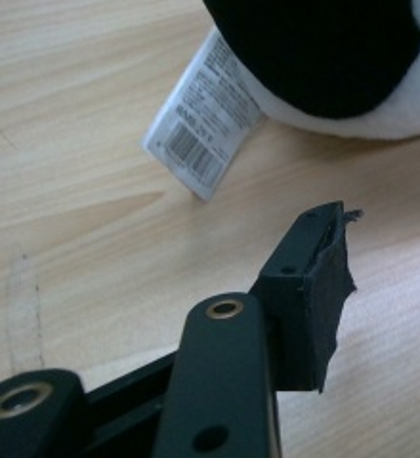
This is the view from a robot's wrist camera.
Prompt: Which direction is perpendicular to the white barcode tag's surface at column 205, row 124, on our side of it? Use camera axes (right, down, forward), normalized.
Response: x=0.67, y=0.18, z=-0.72

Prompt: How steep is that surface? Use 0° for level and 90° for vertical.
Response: 72 degrees

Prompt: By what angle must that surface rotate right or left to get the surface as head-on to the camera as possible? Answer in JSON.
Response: {"turn": "left", "degrees": 42}

